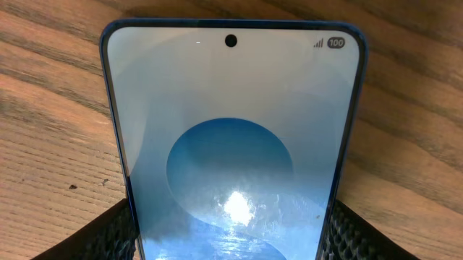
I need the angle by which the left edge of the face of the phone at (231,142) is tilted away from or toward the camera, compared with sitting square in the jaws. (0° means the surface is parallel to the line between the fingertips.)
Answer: 2° away
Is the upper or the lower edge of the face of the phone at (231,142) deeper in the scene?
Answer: Lower
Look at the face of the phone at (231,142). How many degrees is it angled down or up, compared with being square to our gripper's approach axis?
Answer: 2° up
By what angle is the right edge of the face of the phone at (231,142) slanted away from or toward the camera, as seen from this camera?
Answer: 3° toward
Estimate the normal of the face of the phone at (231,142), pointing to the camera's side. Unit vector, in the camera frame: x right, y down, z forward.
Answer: [-0.05, 0.41, -0.91]
